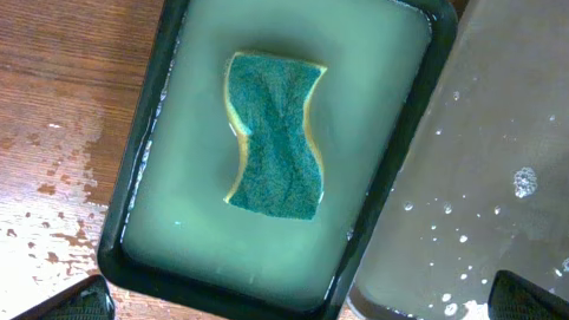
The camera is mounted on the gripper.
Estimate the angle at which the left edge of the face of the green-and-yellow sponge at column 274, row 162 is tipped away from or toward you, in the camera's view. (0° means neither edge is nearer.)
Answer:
1 degree away.
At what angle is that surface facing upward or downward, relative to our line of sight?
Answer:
11 degrees down.
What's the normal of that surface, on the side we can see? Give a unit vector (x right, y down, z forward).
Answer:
(0.00, 0.18, -0.98)
